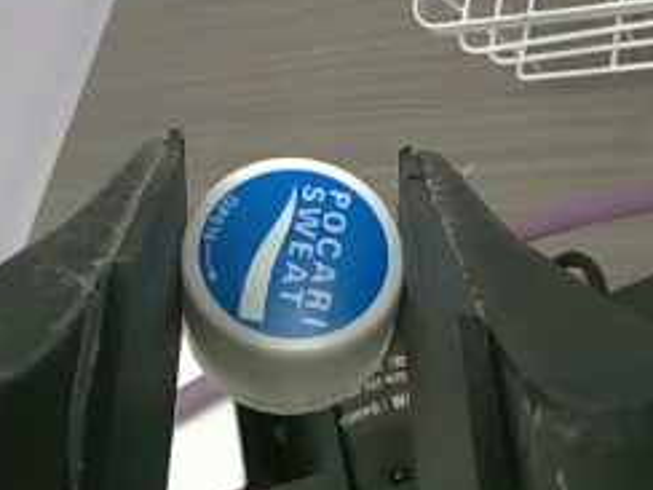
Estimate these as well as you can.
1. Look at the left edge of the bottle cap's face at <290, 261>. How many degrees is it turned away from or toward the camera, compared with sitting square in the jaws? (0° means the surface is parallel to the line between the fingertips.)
toward by 7 deg
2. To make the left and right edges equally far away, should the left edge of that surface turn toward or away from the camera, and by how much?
turn it away from the camera by 7 deg
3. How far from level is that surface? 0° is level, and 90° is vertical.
45 deg
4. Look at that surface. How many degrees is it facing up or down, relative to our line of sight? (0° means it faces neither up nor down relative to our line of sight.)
up by 29 deg
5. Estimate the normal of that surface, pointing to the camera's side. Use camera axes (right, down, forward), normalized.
(0.13, -0.49, -0.86)
